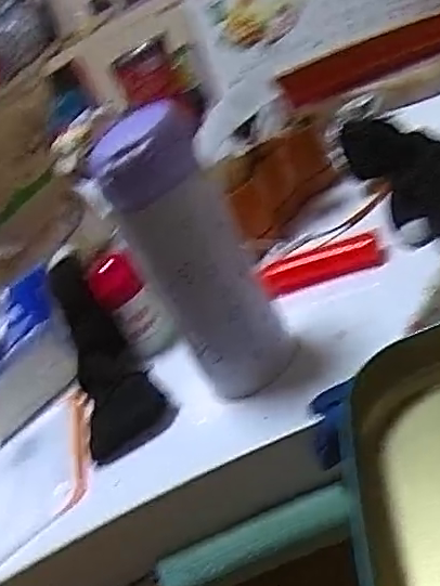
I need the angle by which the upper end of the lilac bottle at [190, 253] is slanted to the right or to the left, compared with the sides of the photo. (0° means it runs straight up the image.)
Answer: 26 degrees to the left
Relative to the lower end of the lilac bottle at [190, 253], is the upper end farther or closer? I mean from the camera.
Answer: closer
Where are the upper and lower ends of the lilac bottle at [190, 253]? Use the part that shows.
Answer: [126, 112] and [262, 393]
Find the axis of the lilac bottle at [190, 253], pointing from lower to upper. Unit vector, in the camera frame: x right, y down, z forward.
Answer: x=-0.44, y=-0.79, z=-0.42
